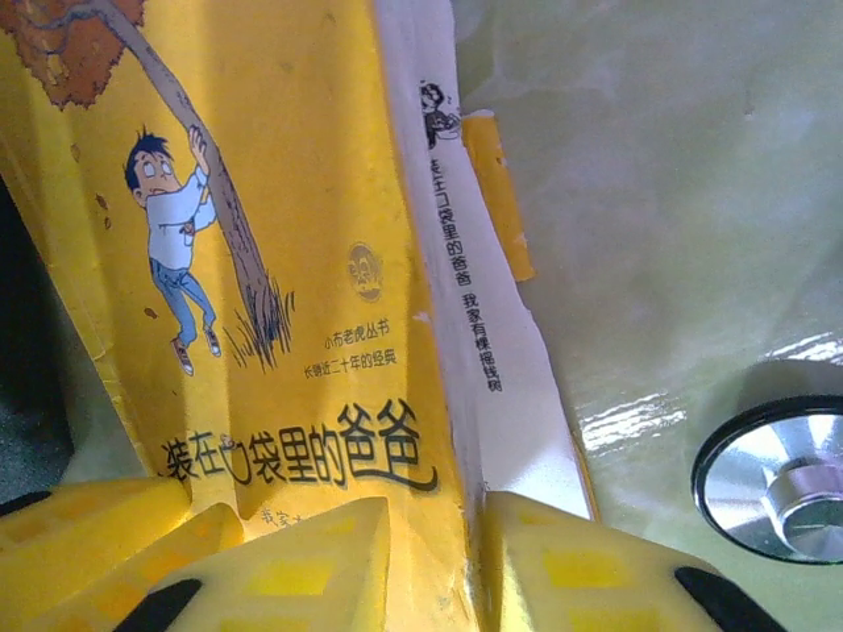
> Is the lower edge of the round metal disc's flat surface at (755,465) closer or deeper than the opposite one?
Deeper.
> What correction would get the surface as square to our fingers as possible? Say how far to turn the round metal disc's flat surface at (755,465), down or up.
Turn it 7 degrees down.
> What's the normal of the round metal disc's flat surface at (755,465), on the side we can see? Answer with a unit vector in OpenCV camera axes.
x=-0.33, y=0.30, z=-0.89
